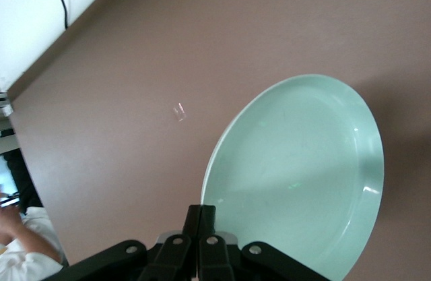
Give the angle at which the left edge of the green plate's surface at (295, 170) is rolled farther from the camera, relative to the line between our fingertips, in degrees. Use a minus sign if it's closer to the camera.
-21
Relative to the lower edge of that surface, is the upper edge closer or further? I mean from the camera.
Closer.
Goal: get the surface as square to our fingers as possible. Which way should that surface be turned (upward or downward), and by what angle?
Turn it up by 5 degrees.
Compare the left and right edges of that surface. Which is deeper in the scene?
Right.
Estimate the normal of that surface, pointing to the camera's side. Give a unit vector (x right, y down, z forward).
[0.34, 0.22, -0.91]
